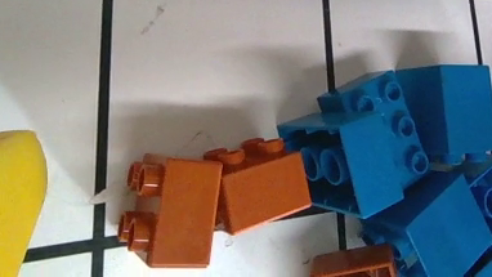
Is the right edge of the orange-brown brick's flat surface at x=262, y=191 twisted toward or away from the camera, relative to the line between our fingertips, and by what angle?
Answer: 27 degrees away.
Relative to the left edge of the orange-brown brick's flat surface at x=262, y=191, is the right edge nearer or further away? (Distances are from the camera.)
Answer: Further away.
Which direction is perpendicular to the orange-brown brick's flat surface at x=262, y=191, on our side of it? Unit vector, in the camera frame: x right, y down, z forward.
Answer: [0.38, 0.02, -0.93]
